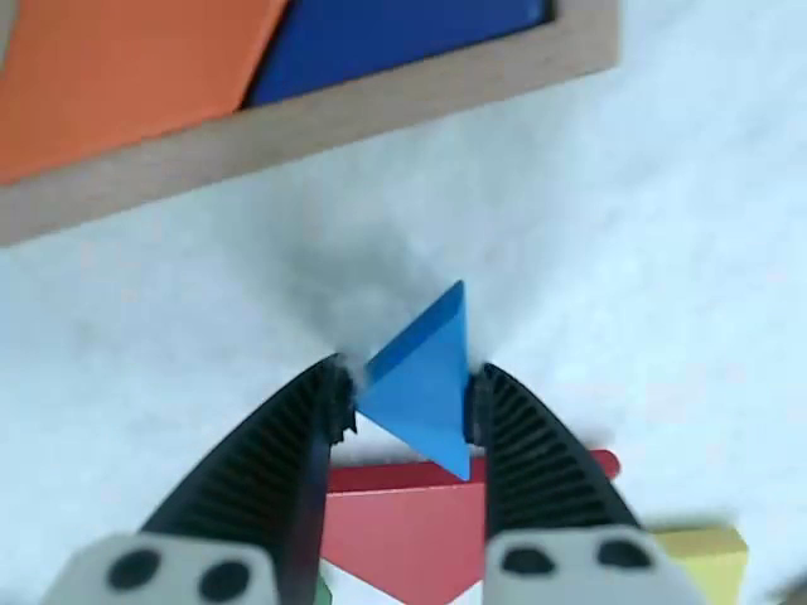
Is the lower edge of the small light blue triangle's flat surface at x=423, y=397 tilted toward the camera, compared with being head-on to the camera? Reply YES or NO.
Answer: NO
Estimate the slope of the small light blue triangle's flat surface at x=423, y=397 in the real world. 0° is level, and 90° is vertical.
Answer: 2 degrees
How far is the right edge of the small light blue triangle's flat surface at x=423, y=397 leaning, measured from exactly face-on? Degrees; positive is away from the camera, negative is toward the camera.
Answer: 2
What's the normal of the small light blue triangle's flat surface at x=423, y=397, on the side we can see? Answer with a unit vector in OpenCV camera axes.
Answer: x=0.00, y=0.42, z=-0.91
